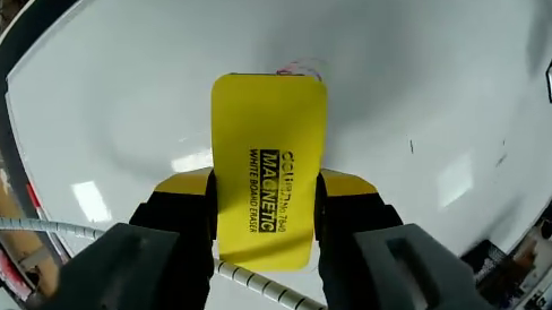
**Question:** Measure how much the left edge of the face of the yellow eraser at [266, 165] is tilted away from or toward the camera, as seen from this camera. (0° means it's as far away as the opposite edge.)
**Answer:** 0°

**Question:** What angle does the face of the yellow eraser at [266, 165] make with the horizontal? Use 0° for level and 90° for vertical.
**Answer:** 7°

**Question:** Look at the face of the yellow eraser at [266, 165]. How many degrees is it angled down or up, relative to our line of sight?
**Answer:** down by 16°

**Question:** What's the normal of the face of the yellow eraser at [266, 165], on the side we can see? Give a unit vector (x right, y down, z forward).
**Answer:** (0.05, 0.23, -0.97)

